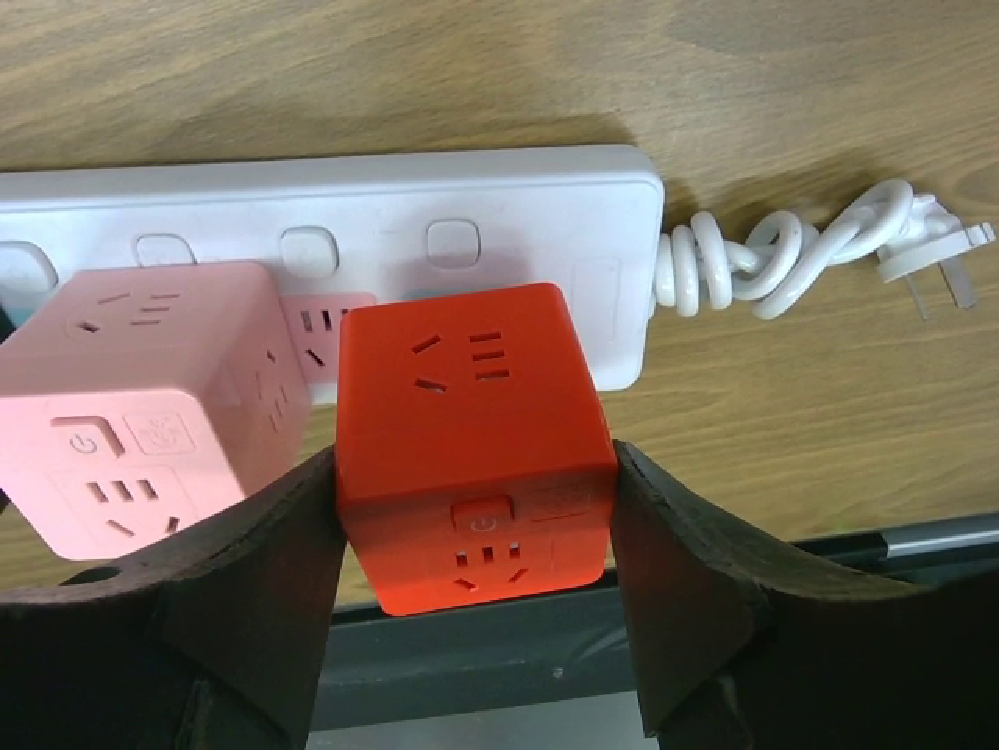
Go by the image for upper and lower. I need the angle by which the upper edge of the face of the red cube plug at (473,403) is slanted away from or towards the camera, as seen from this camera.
39° away

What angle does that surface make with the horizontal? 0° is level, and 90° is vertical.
79°

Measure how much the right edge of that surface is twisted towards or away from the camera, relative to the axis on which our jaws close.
1° towards

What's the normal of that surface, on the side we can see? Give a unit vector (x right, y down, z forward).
[-0.03, -0.66, -0.75]

